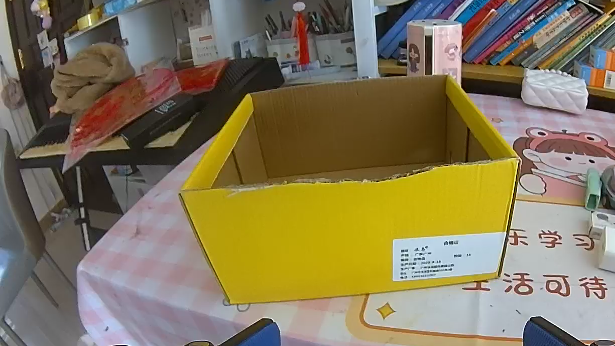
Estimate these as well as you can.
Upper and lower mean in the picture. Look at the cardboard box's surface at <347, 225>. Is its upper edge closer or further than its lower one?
closer
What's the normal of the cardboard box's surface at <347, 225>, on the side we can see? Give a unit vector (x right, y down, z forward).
x=-0.07, y=0.50, z=-0.86
